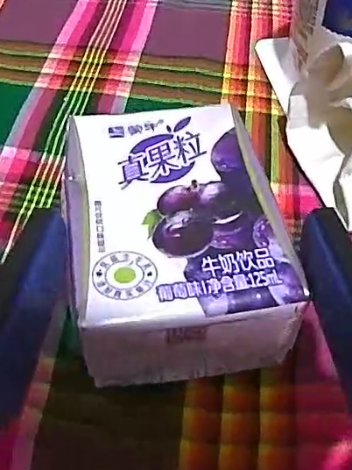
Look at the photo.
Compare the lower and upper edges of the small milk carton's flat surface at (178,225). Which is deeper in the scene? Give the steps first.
Normal (right, down, forward): (-0.03, -0.53, -0.85)
Result: upper
